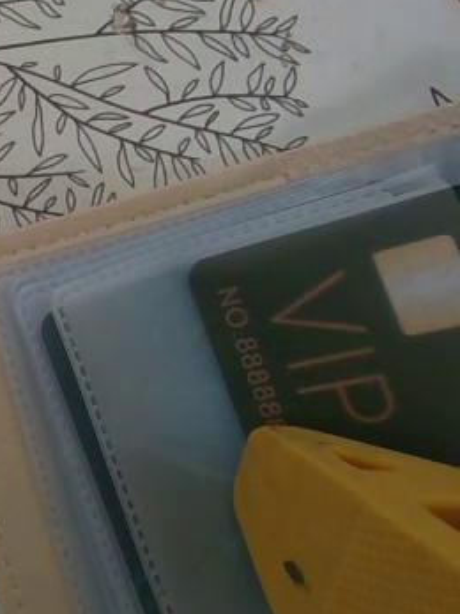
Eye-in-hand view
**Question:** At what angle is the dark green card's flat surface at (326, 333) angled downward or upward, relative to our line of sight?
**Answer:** 0°.

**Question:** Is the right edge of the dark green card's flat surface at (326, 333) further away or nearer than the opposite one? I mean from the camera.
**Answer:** Further away.

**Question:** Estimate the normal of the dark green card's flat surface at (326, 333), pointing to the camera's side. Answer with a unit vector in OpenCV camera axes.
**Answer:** (0.28, -0.02, -0.96)

